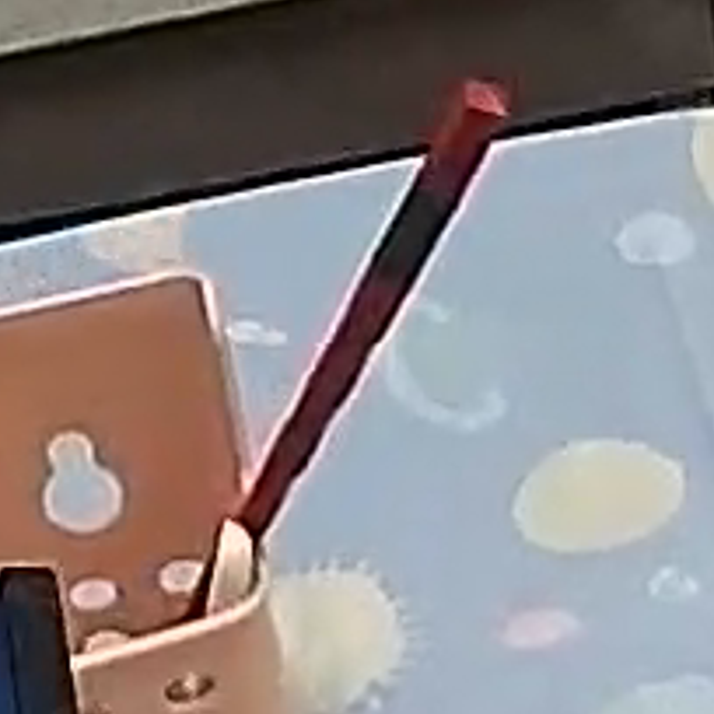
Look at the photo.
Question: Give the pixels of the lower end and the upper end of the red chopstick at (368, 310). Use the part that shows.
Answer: (238, 535) and (493, 82)

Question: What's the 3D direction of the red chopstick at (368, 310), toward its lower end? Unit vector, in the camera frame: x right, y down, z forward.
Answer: [-0.38, 0.67, 0.64]

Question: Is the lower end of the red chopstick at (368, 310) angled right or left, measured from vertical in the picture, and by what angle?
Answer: 29 deg left.

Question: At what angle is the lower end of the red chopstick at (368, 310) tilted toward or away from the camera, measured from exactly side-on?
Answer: 39 deg away from the camera.

